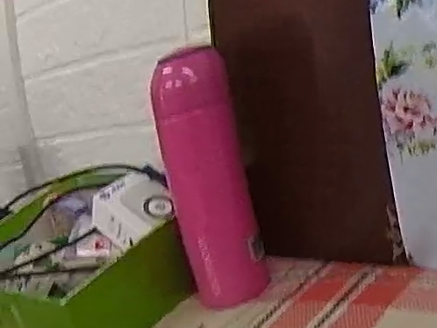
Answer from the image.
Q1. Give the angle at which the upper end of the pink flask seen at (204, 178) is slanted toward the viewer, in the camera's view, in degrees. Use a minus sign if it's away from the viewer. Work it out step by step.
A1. Ends: upper (181, 49); lower (240, 304)
Axis, lower to upper (right, down, forward): (-0.27, -0.94, -0.20)
Result: 13

